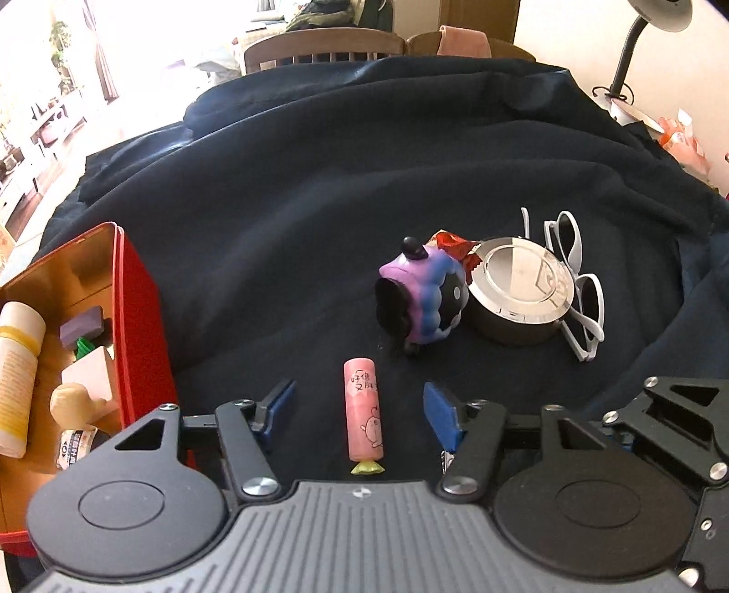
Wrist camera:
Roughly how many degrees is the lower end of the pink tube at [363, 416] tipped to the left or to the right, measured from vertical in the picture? 4° right
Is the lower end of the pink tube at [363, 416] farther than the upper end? No
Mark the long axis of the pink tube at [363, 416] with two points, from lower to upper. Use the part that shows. [367, 475] and [359, 357]
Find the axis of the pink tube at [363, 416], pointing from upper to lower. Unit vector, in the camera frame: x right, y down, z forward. x=0.07, y=0.83, z=-0.55
